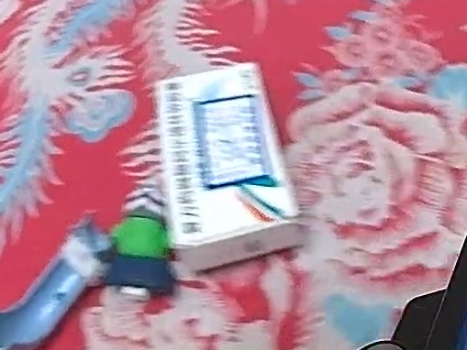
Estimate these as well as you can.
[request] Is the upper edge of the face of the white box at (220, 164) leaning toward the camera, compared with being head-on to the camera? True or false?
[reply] False
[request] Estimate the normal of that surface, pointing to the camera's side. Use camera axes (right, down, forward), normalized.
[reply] (-0.16, -0.61, -0.77)
